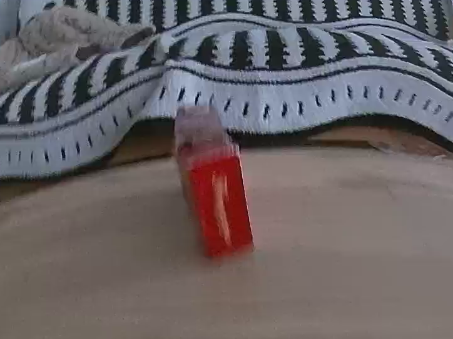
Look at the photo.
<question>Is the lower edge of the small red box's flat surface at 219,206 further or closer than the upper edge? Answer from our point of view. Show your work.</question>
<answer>Normal (right, down, forward): x=0.24, y=0.34, z=-0.91
Result: further</answer>
